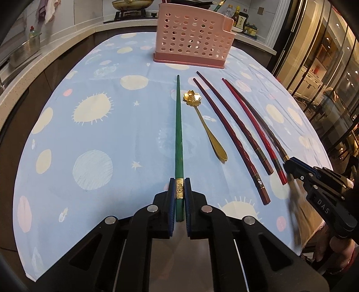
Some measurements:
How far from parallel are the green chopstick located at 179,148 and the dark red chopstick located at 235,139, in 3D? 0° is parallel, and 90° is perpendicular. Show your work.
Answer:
Ends: upper 178,75; lower 180,221
Axis, lower to upper (right, down, forward): [-0.01, -0.82, 0.57]
Other ends: upper 193,78; lower 267,204
Other axis, lower to upper: [-0.31, -0.82, 0.49]
Result: 18 deg
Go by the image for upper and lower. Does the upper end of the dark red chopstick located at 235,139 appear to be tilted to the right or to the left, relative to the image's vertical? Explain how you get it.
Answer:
Ends: upper 193,78; lower 267,204
Result: to the left
